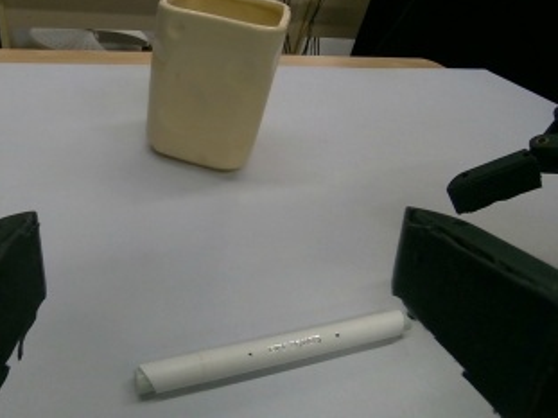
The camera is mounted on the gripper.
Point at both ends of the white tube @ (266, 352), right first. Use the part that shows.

(408, 320) and (135, 382)

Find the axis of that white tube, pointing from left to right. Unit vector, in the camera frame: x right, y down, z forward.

x=0.85, y=-0.09, z=0.52

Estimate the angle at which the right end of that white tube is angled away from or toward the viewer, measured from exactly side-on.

29° away

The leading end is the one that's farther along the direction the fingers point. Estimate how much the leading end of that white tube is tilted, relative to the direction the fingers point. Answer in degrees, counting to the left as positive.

-72

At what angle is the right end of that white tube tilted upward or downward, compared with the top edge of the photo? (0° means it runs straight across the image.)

13° up

